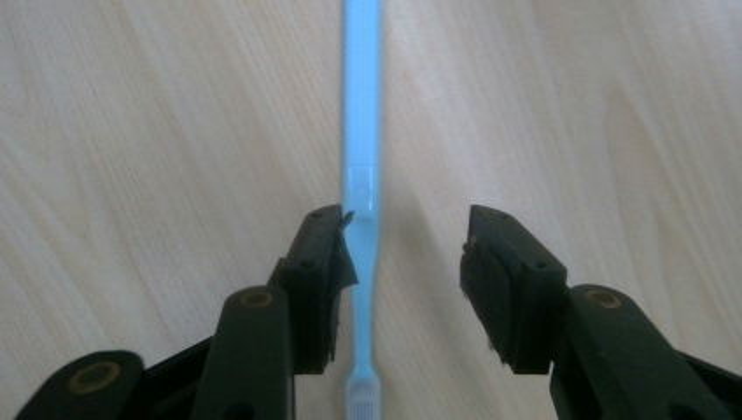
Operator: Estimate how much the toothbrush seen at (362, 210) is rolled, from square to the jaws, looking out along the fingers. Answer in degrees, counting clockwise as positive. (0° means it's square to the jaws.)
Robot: -1
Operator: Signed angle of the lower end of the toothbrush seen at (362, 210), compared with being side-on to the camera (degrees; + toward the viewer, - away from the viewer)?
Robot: -8
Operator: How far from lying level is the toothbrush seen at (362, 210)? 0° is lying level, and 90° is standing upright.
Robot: 1 degree
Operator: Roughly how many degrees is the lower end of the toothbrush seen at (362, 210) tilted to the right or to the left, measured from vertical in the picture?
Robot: 0 degrees
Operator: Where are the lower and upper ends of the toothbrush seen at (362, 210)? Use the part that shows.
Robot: (363, 419) and (361, 0)
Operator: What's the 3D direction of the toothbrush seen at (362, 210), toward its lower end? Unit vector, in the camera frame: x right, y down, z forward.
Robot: (0.00, 0.99, 0.10)
